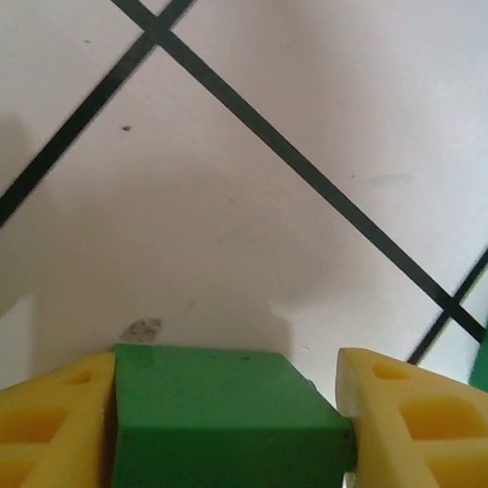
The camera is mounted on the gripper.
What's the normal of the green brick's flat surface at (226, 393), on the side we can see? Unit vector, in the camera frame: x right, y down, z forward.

x=0.13, y=-0.99, z=-0.11

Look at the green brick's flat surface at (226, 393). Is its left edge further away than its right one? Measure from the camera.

no

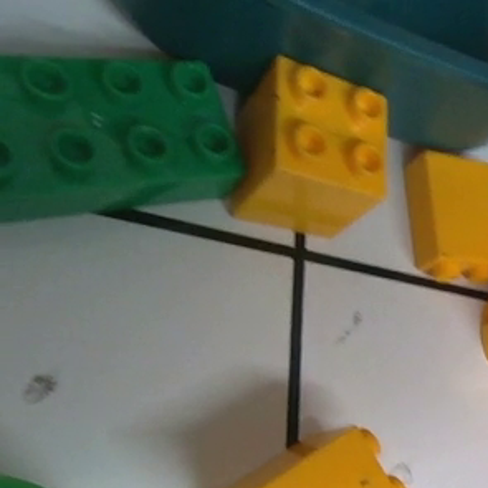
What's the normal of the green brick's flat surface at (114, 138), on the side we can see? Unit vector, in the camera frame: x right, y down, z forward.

x=0.31, y=-0.31, z=-0.90

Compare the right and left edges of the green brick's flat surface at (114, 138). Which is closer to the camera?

the left edge

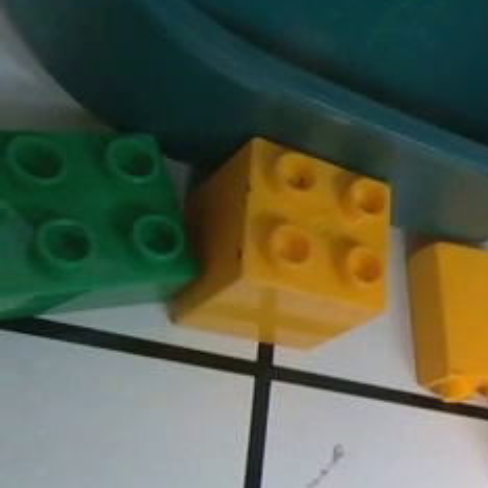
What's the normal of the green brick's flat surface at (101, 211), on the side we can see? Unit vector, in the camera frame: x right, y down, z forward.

x=0.38, y=-0.31, z=-0.87

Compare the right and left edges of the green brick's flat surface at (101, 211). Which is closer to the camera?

the left edge

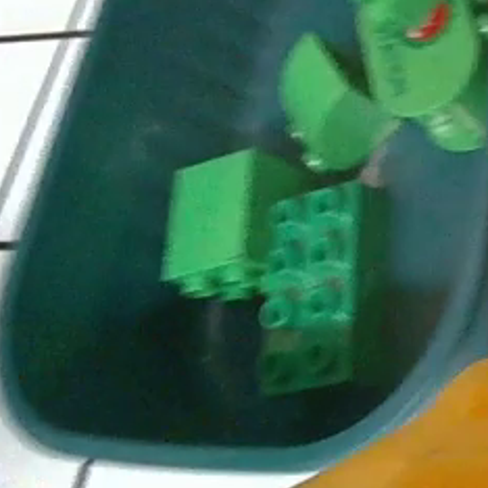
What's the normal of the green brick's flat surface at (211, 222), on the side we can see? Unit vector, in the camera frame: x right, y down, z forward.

x=-0.69, y=-0.24, z=-0.69

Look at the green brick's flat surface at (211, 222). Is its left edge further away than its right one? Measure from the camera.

yes

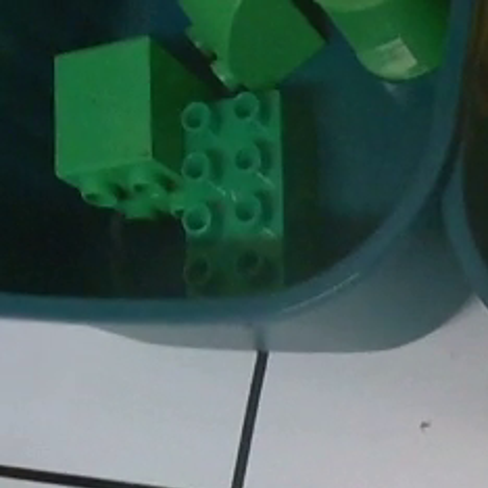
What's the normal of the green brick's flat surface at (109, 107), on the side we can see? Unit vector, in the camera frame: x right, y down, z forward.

x=-0.55, y=-0.34, z=-0.76

